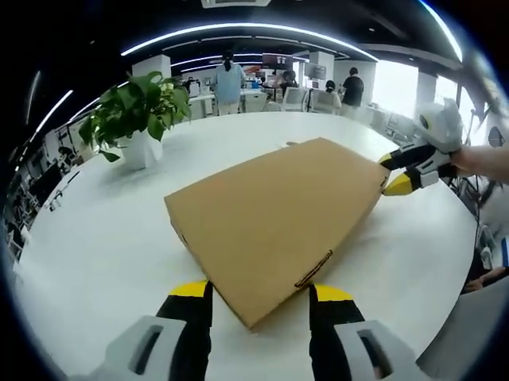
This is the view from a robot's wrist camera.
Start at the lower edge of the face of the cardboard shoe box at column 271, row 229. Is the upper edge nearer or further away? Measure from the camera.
Further away

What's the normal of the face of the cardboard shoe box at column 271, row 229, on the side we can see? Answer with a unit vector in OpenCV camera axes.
[0.00, -0.77, -0.64]

